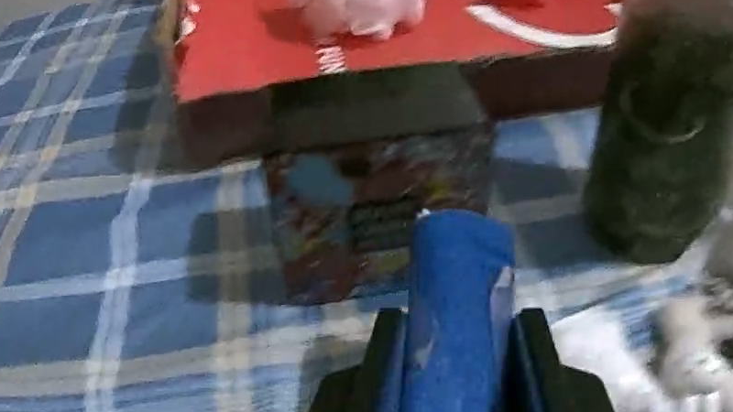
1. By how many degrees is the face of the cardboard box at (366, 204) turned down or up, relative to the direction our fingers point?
24° down.
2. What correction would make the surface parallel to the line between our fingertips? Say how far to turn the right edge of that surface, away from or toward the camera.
Turn it 16° toward the camera.
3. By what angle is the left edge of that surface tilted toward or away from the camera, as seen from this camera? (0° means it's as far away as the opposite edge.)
12° toward the camera.
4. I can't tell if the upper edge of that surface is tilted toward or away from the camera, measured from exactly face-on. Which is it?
Toward the camera.
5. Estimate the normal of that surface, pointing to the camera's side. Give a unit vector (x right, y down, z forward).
x=0.17, y=0.64, z=-0.75
